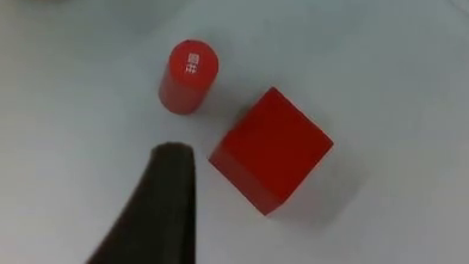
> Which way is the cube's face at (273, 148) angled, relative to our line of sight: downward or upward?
Up
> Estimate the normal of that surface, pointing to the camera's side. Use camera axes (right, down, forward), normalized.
[0.18, -0.23, -0.96]
